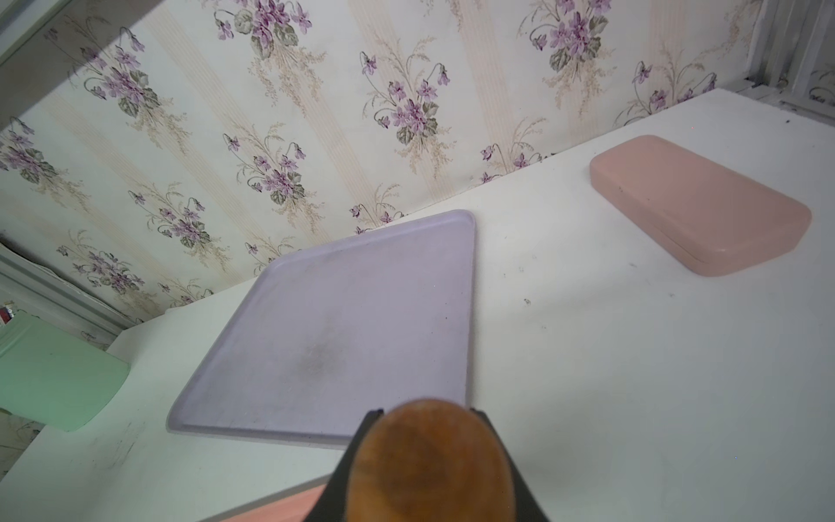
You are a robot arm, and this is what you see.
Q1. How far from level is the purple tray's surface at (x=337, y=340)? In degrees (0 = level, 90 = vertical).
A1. 1 deg

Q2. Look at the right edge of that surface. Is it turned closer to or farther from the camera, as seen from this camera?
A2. closer

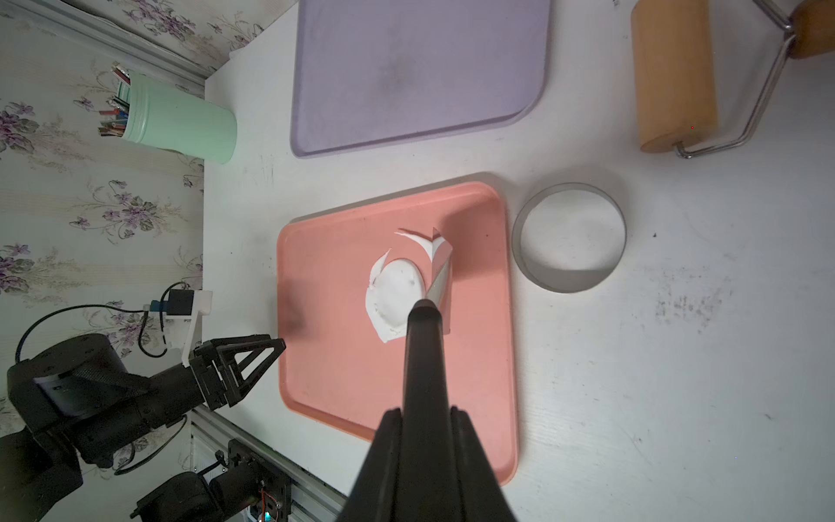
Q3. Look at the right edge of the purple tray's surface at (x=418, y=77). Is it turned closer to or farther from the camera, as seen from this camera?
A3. closer

